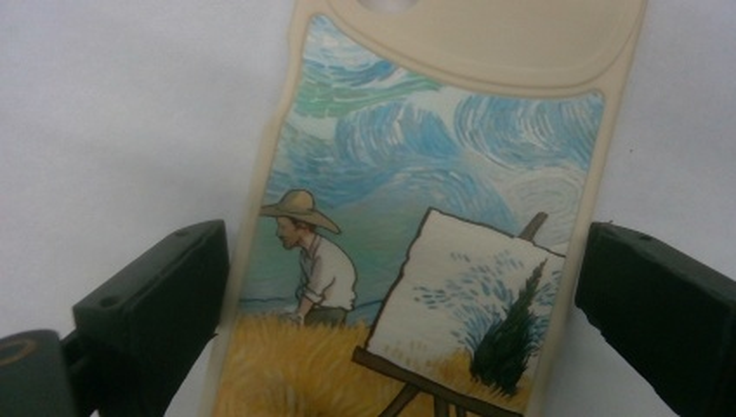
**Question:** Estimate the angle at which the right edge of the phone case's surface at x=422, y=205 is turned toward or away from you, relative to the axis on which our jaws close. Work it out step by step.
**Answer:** Normal (right, down, forward): [0.01, -0.02, -1.00]
Line between the fingertips: [1.00, 0.01, 0.01]
Result: 0°

